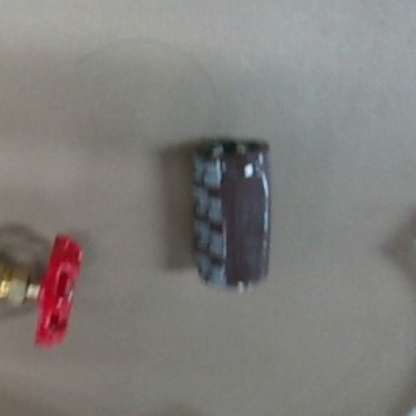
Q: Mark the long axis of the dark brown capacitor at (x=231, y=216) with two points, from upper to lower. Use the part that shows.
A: (x=230, y=139) and (x=233, y=290)
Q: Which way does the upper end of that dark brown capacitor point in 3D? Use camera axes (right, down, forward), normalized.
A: x=-0.06, y=-0.97, z=-0.23
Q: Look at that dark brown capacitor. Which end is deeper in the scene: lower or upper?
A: lower
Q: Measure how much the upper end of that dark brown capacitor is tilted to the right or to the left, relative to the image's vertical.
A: left by 1°
